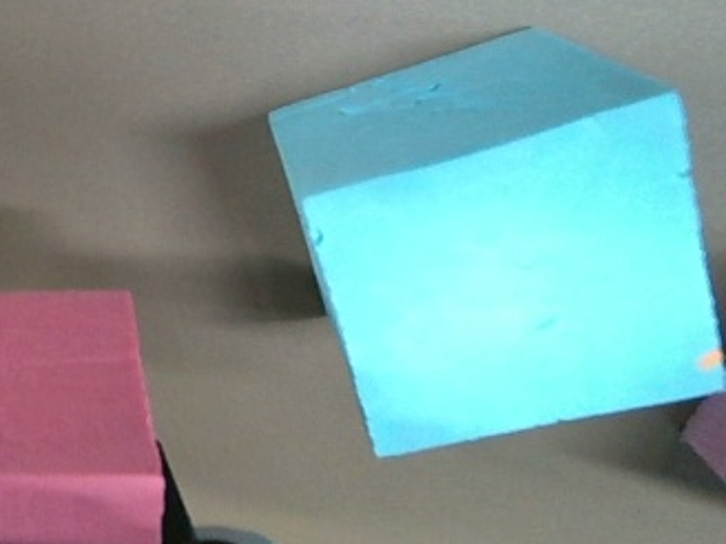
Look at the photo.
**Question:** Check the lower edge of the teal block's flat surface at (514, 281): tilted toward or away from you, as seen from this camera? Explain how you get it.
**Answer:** Normal (right, down, forward): (0.14, 0.41, -0.90)
Result: Away

